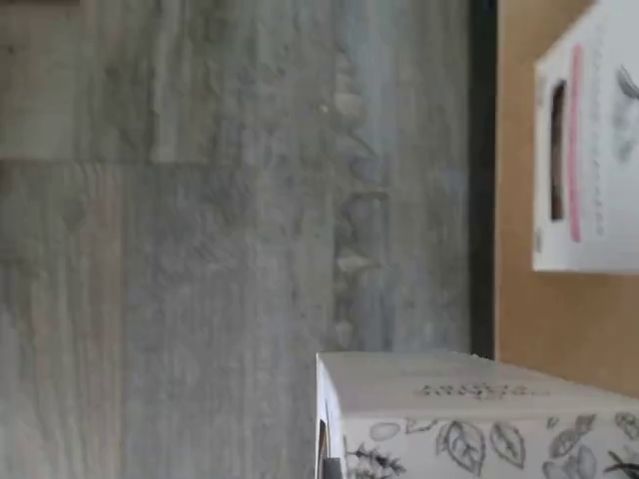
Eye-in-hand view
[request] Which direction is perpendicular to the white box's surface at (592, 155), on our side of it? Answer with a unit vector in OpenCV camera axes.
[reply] (-1.00, -0.01, 0.01)
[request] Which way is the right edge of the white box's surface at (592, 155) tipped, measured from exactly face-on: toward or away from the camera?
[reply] toward
